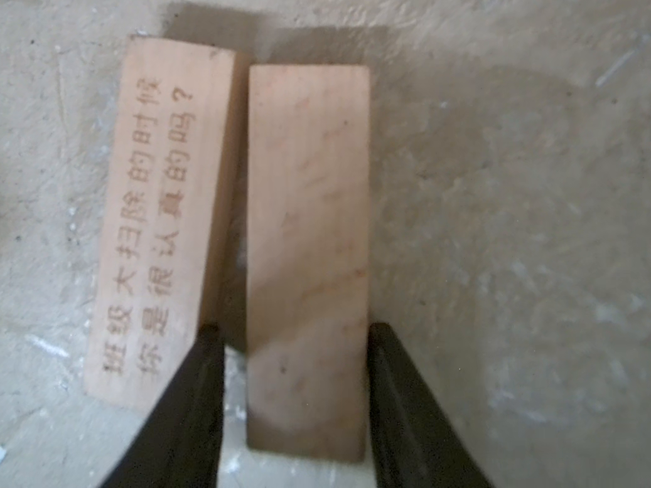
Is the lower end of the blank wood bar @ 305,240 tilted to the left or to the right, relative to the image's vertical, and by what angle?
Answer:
To the right by 1 degree.
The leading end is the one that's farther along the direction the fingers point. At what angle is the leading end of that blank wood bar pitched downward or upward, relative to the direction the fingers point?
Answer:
Upward by 64 degrees.
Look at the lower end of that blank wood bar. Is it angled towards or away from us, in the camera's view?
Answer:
Away from us.
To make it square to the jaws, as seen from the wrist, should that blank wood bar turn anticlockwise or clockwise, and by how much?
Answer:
Turn it clockwise by 1 degree.
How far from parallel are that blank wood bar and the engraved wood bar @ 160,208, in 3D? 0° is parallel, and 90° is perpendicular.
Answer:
12 degrees.
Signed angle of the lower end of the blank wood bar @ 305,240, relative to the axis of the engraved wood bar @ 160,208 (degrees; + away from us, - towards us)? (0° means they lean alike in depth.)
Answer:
-1
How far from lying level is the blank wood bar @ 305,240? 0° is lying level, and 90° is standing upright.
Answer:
0 degrees.
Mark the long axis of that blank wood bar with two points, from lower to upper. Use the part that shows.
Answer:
310,463 and 302,63
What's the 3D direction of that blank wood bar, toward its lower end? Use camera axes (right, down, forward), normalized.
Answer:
[0.01, 0.95, 0.30]
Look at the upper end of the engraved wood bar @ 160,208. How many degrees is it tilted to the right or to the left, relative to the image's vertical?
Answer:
To the right by 9 degrees.
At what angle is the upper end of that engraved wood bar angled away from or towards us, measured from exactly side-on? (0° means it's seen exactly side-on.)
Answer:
Towards us by 20 degrees.
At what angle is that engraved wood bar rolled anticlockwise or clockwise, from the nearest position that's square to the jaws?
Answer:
Clockwise by 12 degrees.
